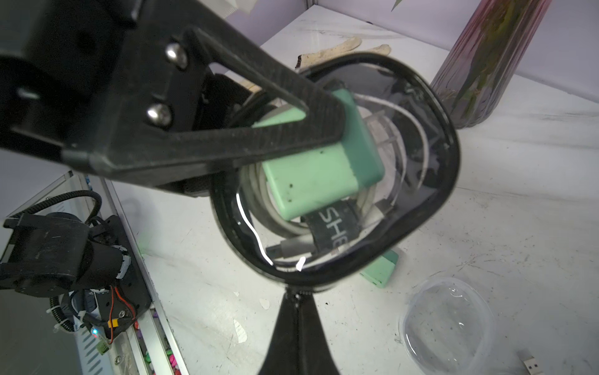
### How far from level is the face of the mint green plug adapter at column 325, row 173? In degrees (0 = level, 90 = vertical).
27 deg

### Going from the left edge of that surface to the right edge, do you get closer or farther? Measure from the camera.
farther

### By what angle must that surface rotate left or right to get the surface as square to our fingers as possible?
turn it 5 deg left

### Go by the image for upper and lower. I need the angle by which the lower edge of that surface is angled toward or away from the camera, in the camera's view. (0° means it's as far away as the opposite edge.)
7 deg toward

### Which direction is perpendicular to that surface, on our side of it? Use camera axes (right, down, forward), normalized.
x=0.08, y=-0.07, z=-0.99

